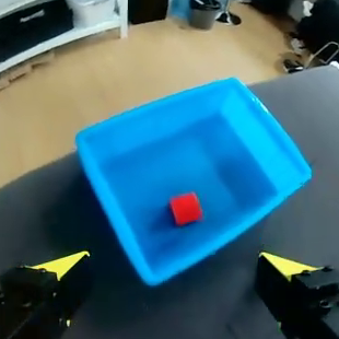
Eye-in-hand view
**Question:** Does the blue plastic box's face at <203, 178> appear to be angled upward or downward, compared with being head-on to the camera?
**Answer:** Upward

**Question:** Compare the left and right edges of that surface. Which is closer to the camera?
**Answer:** The left edge

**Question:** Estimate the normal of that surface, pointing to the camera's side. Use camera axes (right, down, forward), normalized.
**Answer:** [0.13, -0.41, -0.90]

